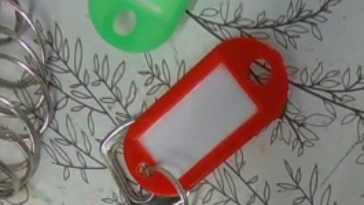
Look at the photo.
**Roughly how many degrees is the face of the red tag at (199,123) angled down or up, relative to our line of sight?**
3 degrees down

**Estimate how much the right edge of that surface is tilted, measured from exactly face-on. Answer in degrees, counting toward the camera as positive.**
14

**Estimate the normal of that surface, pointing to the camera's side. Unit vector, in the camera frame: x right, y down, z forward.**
(-0.28, 0.02, -0.96)

